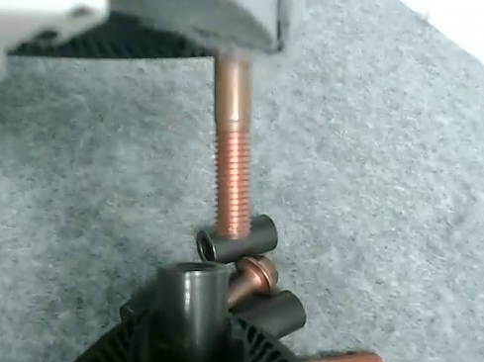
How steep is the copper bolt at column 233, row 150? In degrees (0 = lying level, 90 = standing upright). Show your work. Ends: lower column 232, row 238; upper column 233, row 54
Axis, upper to lower (right, down, forward): [-0.01, 1.00, 0.04]
Up: [0.30, -0.64, -0.71]
Result: 42°.
